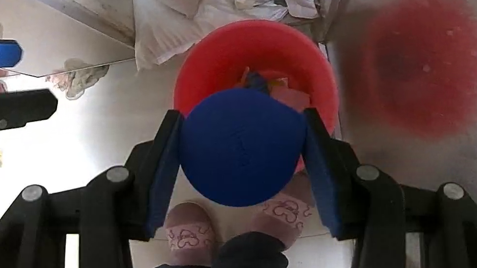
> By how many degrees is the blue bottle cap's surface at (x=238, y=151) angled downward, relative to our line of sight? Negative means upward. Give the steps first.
Normal (right, down, forward): x=-0.05, y=0.03, z=-1.00
Result: 5
